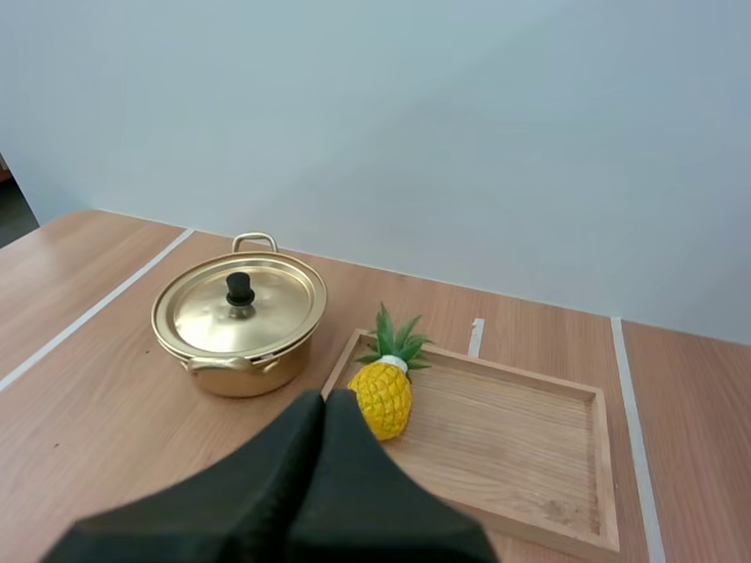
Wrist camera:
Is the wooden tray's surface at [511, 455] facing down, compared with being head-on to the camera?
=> No
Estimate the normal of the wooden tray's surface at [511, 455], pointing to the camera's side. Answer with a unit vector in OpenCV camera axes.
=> [0.02, -0.80, -0.61]
